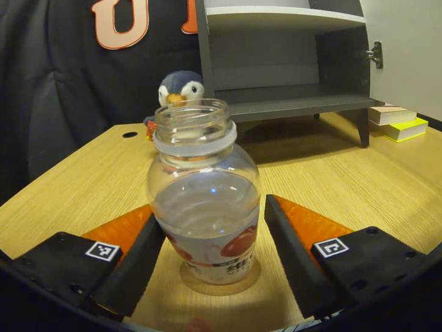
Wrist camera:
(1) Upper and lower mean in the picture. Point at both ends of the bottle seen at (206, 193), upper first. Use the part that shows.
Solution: (189, 100) and (227, 283)
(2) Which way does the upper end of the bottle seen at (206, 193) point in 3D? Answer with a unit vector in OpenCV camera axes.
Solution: [-0.13, -0.93, -0.33]
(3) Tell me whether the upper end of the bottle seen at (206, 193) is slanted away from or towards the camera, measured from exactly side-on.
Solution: towards the camera
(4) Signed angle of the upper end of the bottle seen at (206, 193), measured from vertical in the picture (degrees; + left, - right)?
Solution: 12
